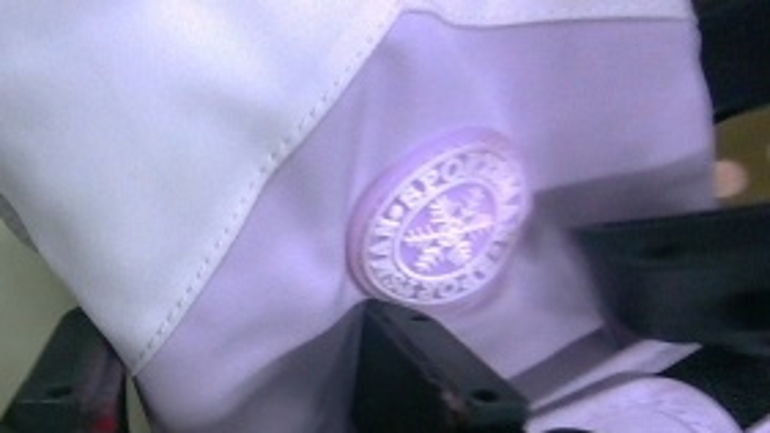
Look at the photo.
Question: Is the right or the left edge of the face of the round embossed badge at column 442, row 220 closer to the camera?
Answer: Left.

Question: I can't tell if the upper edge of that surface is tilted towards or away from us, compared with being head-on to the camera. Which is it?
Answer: Towards.

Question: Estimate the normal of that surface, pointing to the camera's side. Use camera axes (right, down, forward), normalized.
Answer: (0.51, 0.20, -0.84)

